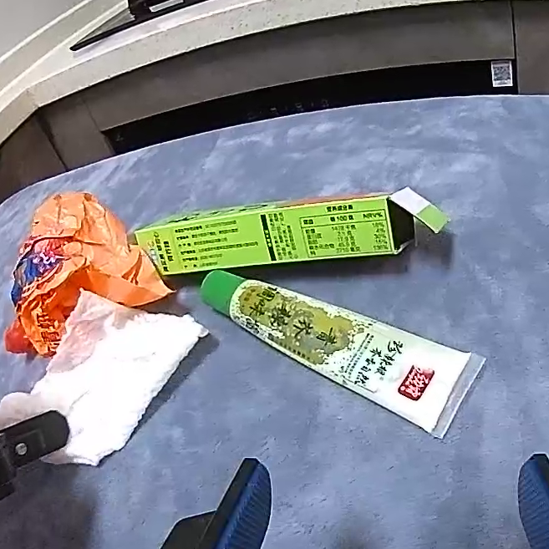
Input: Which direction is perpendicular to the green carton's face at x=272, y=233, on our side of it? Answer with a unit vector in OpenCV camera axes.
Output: (-0.39, 0.40, -0.83)
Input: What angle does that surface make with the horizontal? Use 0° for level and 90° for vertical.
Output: 68°.
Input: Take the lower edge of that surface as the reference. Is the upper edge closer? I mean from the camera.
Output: Yep.
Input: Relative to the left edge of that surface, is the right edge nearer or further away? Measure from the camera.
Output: Nearer.
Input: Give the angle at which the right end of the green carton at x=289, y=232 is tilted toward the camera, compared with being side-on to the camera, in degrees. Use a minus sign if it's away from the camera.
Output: 26
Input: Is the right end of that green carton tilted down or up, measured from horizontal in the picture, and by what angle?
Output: 5° up.
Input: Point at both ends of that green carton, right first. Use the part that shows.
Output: x=446, y=221 and x=134, y=250
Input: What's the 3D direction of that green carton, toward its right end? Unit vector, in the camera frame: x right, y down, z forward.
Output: (0.90, -0.05, -0.44)
